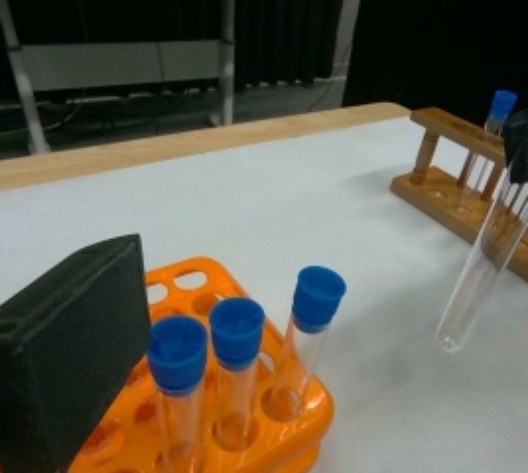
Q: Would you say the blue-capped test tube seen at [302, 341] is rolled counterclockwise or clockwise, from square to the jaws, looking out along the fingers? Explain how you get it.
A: Ends: lower [278, 420]; upper [325, 268]
Axis, upper to lower (right, down, forward): (-0.15, 0.79, 0.59)
Fingers: (0.10, -0.30, 0.95)
Result: CW.
